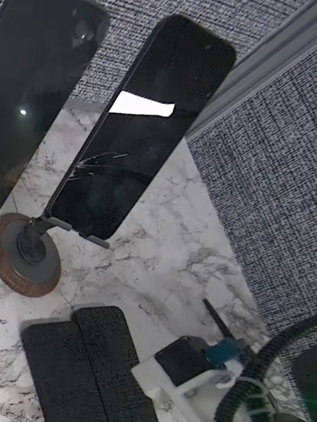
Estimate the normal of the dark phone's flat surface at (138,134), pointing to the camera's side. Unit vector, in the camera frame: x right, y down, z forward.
(0.55, 0.29, -0.78)
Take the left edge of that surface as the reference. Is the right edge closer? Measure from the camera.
no
